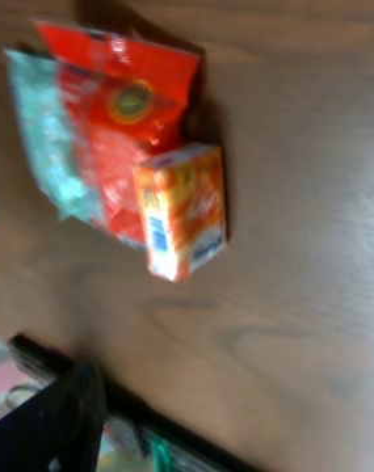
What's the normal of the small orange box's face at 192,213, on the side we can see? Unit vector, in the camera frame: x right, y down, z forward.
(0.71, 0.28, -0.65)
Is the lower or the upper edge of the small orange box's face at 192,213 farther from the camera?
The lower edge
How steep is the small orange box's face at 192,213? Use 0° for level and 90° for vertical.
87°
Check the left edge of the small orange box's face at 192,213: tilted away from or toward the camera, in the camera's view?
Toward the camera
